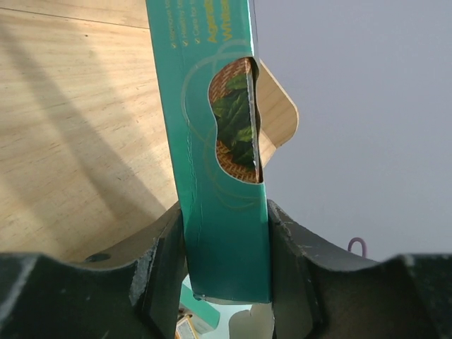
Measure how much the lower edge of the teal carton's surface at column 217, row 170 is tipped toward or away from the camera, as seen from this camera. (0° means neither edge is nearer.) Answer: 10 degrees away from the camera.
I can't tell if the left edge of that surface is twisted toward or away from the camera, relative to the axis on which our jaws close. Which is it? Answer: Away from the camera.
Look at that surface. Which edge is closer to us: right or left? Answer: The right edge.
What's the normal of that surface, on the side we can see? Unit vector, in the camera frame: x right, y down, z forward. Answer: x=-0.23, y=0.17, z=-0.96
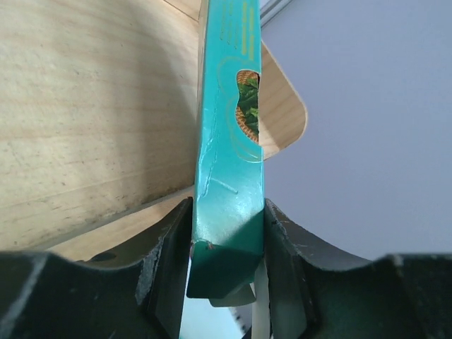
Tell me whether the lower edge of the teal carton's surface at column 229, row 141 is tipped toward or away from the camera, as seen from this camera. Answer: Toward the camera.
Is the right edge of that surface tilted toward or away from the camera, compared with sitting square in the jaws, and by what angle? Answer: 20 degrees away from the camera.
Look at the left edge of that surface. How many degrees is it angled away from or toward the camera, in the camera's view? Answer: 22 degrees toward the camera.
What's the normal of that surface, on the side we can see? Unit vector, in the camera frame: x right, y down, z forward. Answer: x=0.32, y=-0.36, z=-0.87
